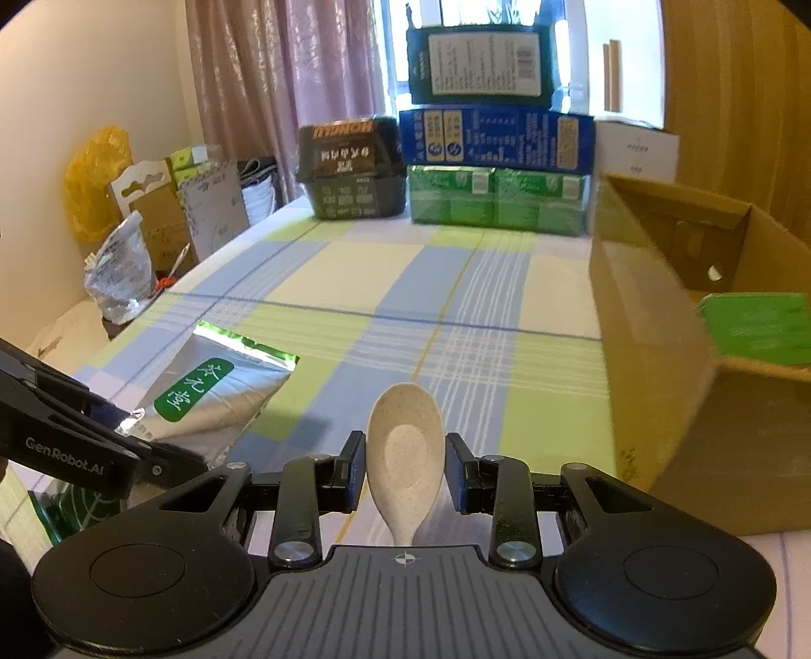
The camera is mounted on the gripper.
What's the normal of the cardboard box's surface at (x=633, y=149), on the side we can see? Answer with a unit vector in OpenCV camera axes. x=-0.29, y=0.55, z=-0.78
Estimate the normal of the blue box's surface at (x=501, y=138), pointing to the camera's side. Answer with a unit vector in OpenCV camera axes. x=-0.32, y=0.56, z=-0.76
